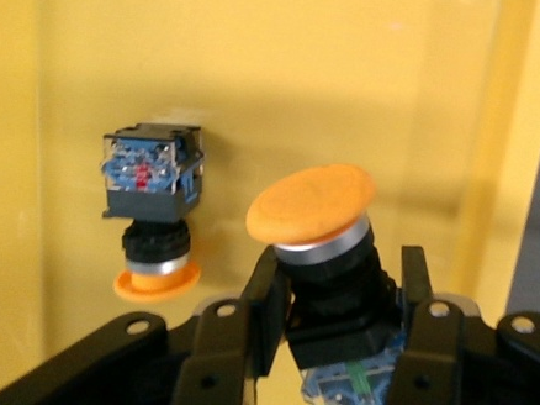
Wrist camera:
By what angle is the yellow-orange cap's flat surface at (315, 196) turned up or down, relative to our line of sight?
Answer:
58° up
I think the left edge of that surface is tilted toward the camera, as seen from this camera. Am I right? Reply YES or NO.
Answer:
NO
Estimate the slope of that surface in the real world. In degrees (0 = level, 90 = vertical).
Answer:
78°
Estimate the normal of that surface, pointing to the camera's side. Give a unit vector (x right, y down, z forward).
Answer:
[-0.21, -0.83, -0.51]
